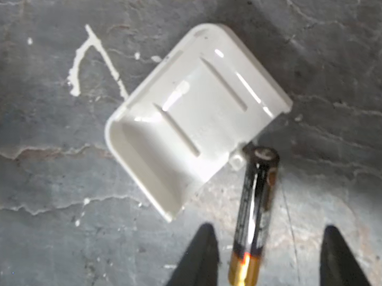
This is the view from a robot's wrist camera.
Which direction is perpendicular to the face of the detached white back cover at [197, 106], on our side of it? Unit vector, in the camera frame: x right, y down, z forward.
[-0.28, 0.59, -0.76]
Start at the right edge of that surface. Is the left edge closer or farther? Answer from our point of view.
Farther
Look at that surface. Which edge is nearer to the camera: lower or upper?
The upper edge
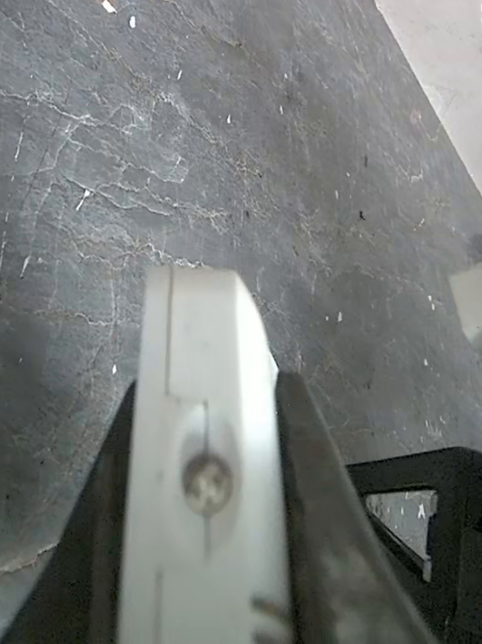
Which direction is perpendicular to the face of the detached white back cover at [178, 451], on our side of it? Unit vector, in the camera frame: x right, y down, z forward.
[0.04, -0.42, -0.91]
